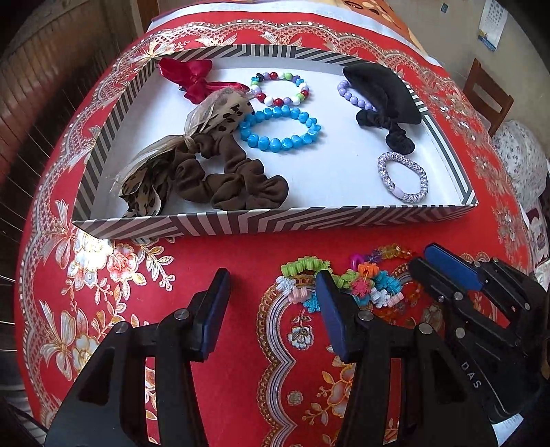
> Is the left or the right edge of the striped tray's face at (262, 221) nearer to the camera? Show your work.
Normal (right, down, forward): (0.09, 0.94, -0.33)
Result: left
